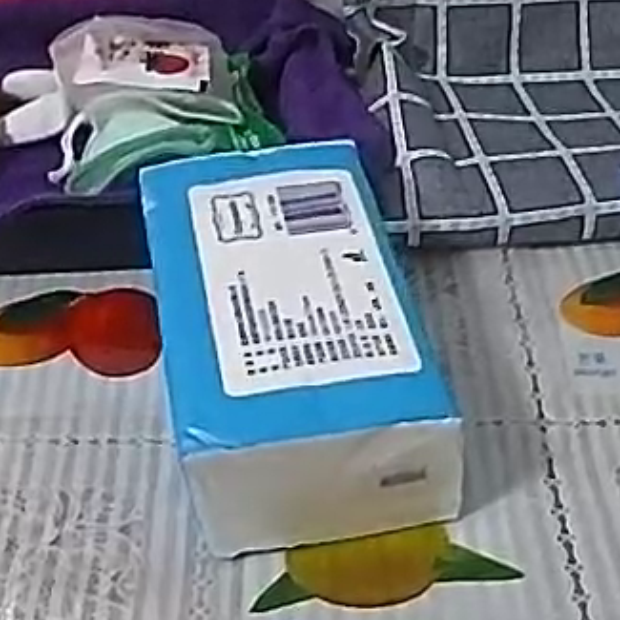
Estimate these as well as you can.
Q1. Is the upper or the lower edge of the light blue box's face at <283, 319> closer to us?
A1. the lower edge

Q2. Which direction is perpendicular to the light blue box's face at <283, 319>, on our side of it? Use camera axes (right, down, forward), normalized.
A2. [-0.03, -0.74, -0.67]

